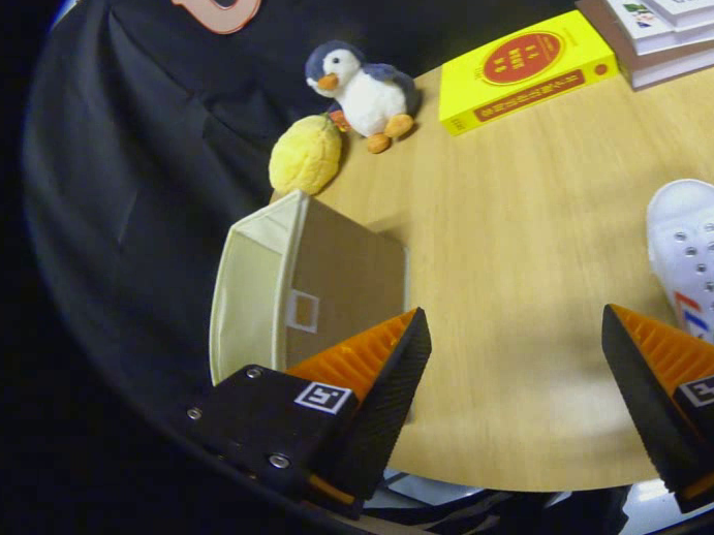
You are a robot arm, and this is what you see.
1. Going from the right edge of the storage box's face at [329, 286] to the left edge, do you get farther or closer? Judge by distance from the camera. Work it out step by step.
Normal (right, down, forward): [0.66, -0.19, -0.73]
Result: Closer
